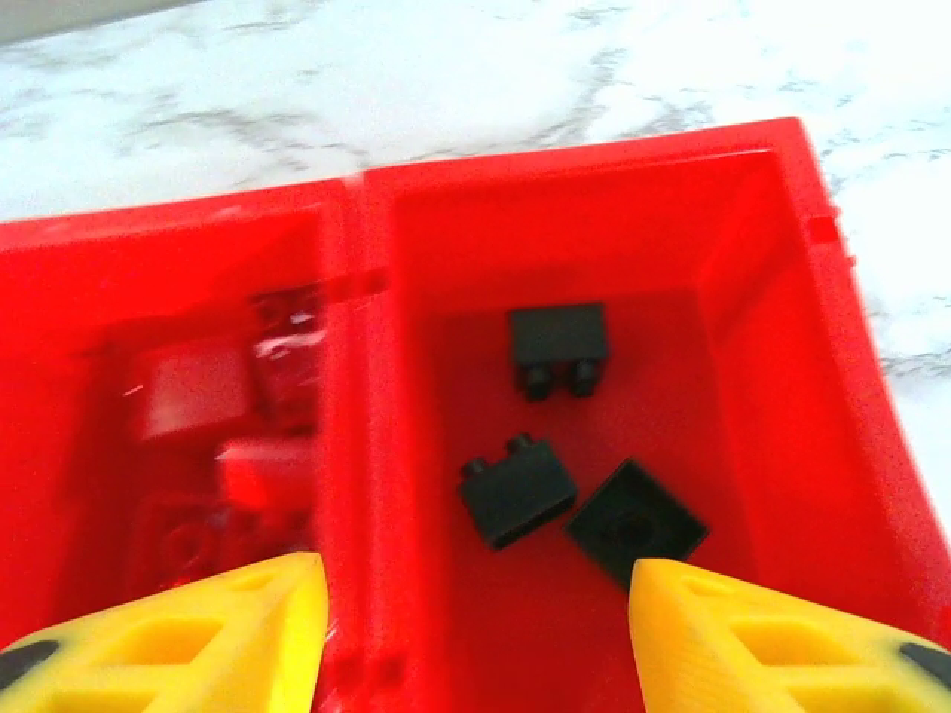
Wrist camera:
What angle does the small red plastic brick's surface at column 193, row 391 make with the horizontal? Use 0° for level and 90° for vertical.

1°

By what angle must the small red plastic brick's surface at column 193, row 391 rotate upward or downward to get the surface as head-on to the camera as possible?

turn it 18° down

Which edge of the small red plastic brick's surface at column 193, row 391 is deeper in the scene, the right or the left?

left

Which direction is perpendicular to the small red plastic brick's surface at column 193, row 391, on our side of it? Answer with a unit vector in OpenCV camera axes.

(-0.10, -0.32, -0.94)

